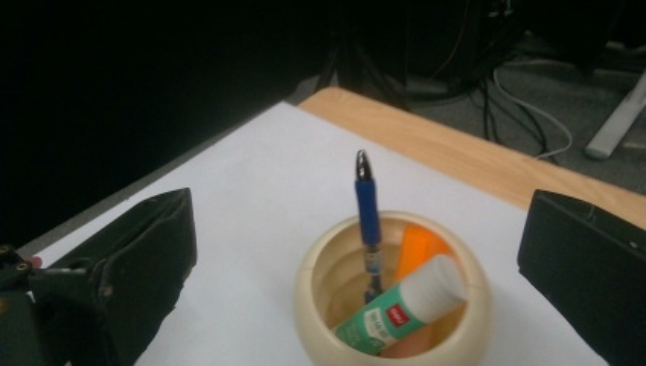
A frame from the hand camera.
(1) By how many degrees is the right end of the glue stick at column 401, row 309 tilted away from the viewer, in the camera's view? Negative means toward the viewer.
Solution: -29
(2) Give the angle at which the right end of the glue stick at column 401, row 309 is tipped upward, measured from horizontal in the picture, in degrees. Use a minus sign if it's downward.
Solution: 31
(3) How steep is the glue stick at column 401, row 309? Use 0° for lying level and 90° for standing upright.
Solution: 39 degrees.
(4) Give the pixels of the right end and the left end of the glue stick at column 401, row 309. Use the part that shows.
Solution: column 461, row 273 and column 341, row 345
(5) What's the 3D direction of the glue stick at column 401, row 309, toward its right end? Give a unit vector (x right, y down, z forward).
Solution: (0.65, -0.62, -0.43)
